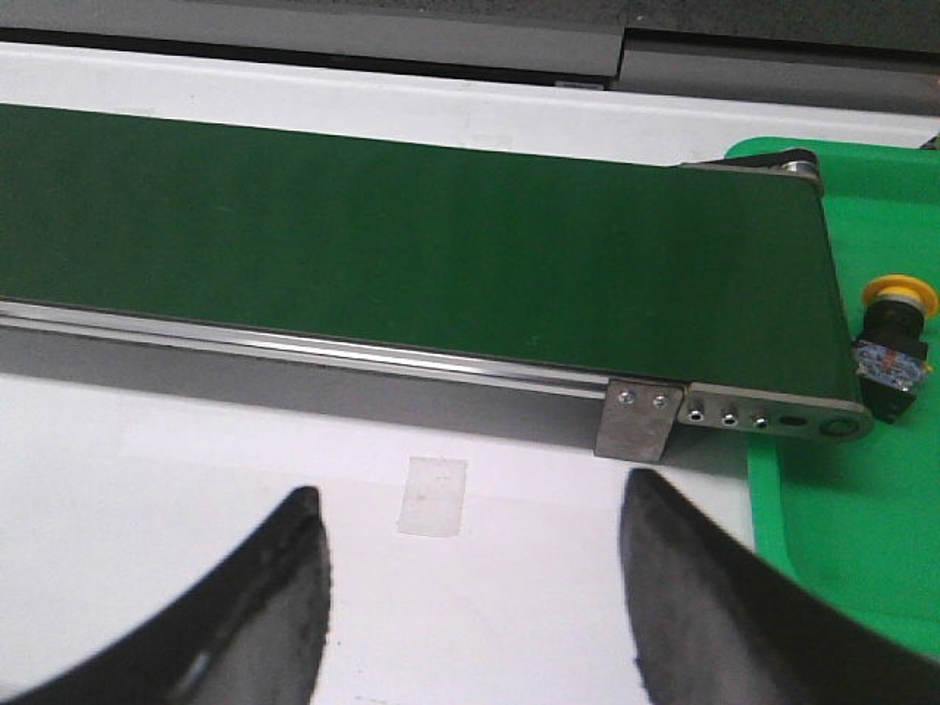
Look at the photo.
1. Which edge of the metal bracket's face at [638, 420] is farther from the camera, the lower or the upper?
Lower
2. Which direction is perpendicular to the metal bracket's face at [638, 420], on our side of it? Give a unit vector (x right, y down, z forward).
x=-0.16, y=0.78, z=-0.60
